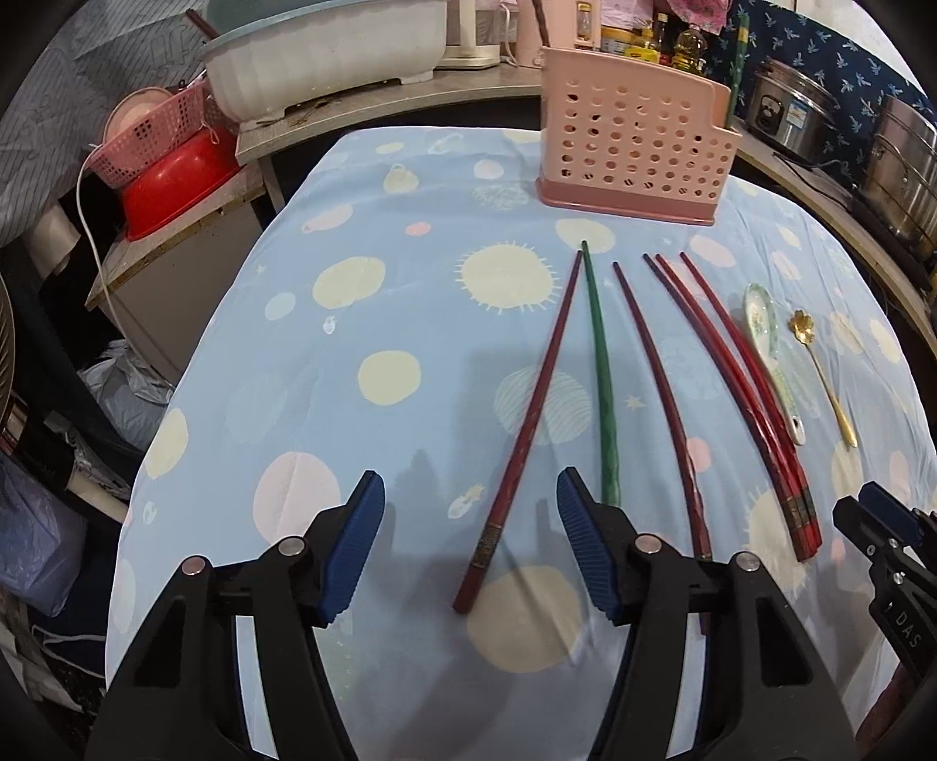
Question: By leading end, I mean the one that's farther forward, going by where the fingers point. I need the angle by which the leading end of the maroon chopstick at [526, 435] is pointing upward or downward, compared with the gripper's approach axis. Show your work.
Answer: Ends: upper [579, 251]; lower [459, 614]
Axis, lower to upper (right, down, forward): [0.35, -0.78, 0.51]
Fingers: [-0.01, -0.26, 0.96]
Result: upward by 42 deg

